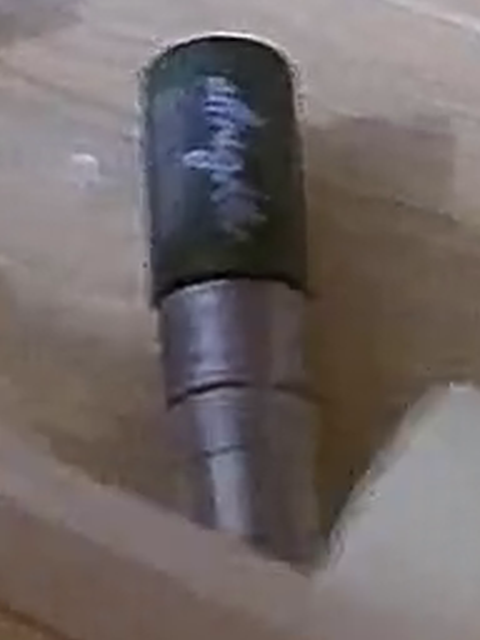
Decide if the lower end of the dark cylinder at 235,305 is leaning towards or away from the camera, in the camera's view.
towards
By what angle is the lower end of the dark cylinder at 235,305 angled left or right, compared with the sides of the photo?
5° right
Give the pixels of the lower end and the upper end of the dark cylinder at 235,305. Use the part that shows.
262,570 and 212,37
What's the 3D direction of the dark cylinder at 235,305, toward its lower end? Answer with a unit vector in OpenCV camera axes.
[0.08, 0.95, -0.29]
